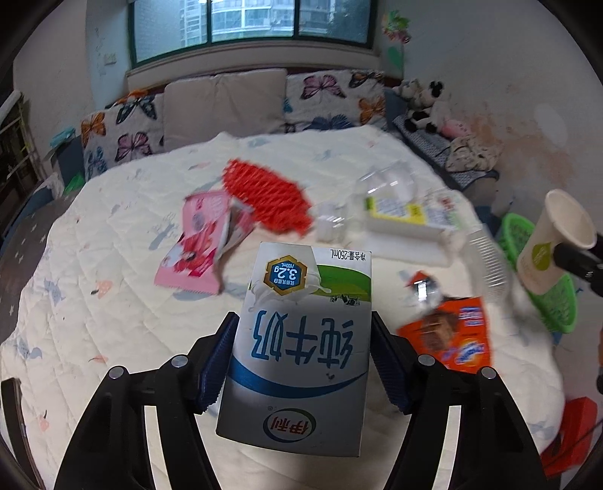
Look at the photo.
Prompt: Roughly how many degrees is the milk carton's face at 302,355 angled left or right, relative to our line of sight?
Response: left by 2 deg

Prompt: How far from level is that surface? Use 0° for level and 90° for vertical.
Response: 6 deg

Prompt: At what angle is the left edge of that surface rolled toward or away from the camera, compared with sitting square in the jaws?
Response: away by 4 deg

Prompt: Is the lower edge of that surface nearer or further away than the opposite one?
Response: nearer

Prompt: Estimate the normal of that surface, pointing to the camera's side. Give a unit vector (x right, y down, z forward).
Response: (-0.04, -0.61, -0.79)

